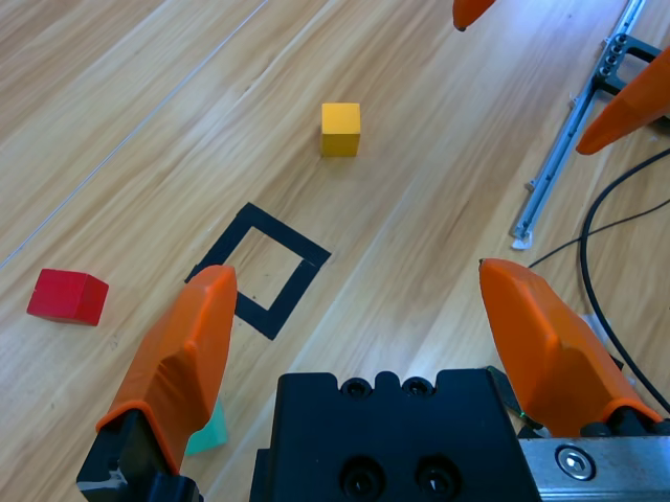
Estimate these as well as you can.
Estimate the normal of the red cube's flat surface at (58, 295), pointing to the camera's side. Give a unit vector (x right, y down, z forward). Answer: (0.07, -0.28, -0.96)
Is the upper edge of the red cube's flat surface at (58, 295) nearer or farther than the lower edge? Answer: Farther.
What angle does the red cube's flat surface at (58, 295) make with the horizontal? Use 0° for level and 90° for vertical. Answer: 4°.
